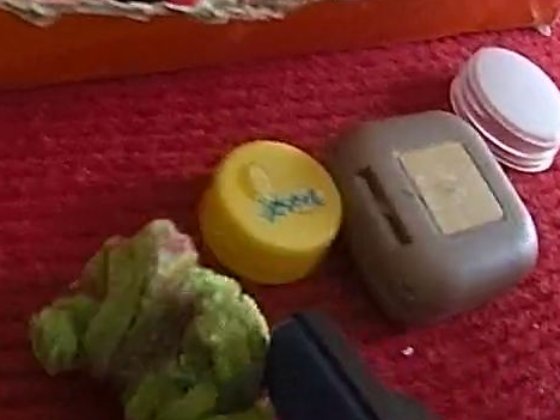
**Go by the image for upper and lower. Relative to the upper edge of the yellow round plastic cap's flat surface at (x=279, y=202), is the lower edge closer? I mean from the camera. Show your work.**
Normal (right, down, forward): [0.39, -0.53, -0.75]
Result: Yes

